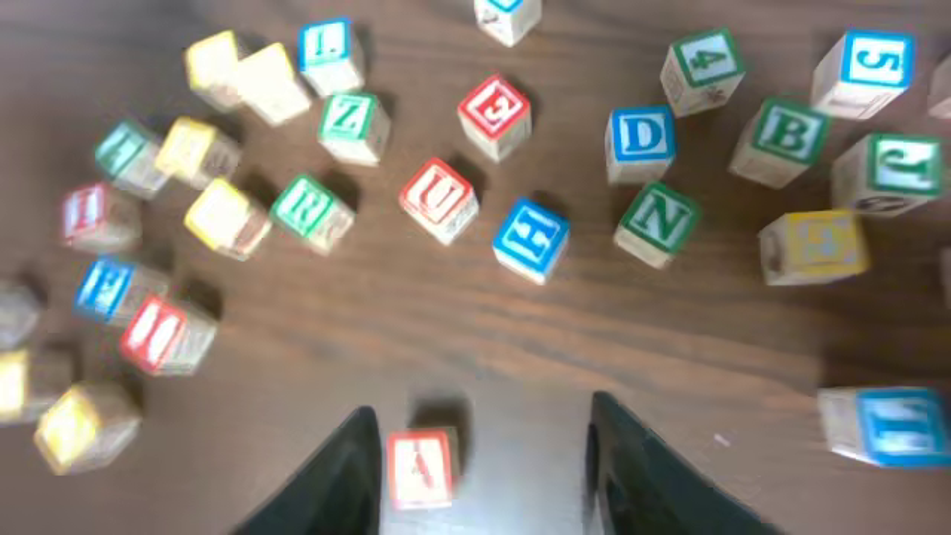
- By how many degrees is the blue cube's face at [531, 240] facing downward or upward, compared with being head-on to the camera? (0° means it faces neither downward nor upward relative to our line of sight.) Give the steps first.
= Normal (right, down, forward): x=-0.14, y=-0.23, z=-0.96
Result: 17 degrees upward
